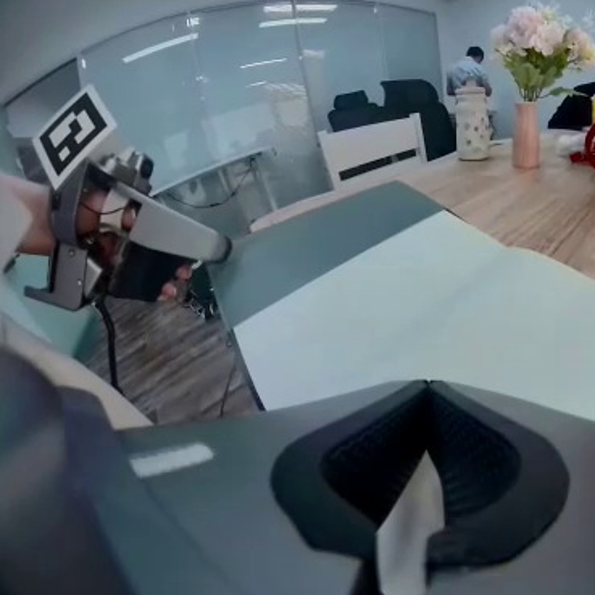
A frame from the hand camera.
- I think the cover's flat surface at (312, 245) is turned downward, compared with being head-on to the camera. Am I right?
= no
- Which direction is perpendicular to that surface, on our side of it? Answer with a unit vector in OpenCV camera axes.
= x=-0.35, y=-0.56, z=-0.75
